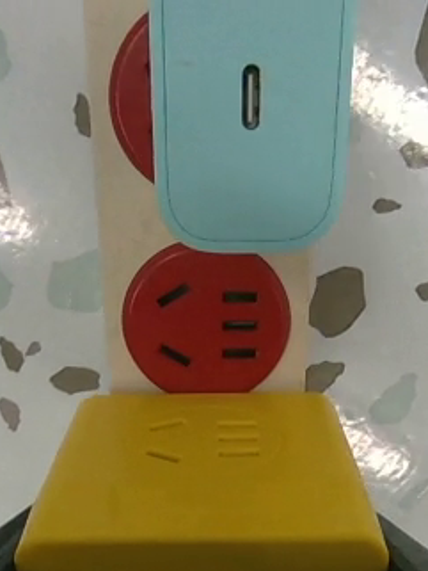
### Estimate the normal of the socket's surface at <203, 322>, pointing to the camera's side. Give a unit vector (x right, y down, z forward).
(0.00, 0.20, -0.98)

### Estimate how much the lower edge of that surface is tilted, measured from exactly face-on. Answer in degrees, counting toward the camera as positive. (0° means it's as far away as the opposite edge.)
-14

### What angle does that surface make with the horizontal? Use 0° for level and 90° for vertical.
4 degrees.

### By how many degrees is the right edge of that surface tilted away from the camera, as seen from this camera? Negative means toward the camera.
-1

